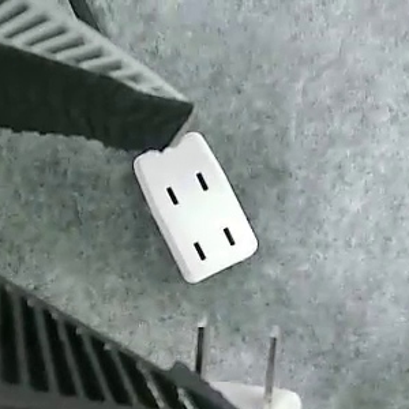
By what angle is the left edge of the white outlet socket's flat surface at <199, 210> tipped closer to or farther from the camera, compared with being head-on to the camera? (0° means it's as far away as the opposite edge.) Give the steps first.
Normal (right, down, forward): (0.05, -0.17, -0.98)
Result: 3° closer to the camera
